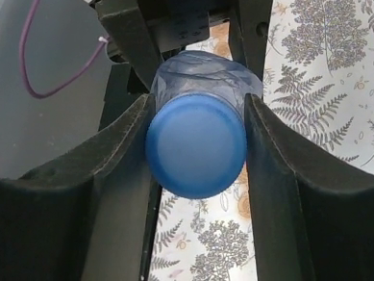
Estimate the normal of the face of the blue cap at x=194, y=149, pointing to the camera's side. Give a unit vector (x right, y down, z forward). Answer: (-0.06, 0.17, -0.98)
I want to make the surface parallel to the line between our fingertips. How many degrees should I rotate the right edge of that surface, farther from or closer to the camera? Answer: Turn it 1 degree farther from the camera.
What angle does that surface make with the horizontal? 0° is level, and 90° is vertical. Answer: 36 degrees.
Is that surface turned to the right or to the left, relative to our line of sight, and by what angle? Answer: 2 degrees left.
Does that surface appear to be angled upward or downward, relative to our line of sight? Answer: Down.
